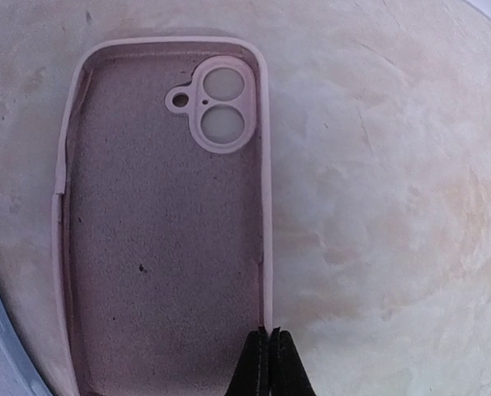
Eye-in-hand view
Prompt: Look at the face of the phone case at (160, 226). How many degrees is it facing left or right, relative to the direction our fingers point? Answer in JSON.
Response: {"direction": "right", "degrees": 11}

